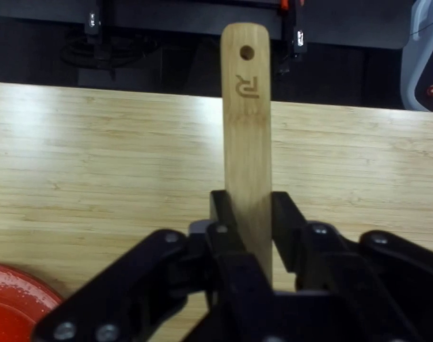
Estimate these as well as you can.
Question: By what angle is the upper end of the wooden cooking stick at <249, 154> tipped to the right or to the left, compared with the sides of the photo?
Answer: left by 3 degrees

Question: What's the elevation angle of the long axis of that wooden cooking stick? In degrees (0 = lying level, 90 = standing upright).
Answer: 1 degree

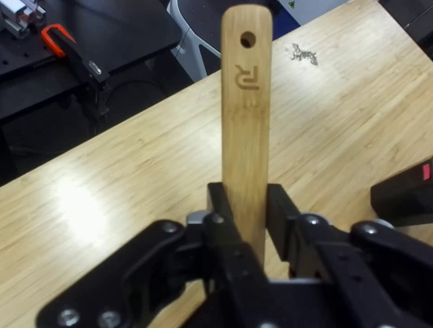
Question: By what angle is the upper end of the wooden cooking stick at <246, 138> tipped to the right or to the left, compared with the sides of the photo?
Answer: left by 1 degree

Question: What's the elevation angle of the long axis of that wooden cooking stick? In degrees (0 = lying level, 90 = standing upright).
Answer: 28 degrees

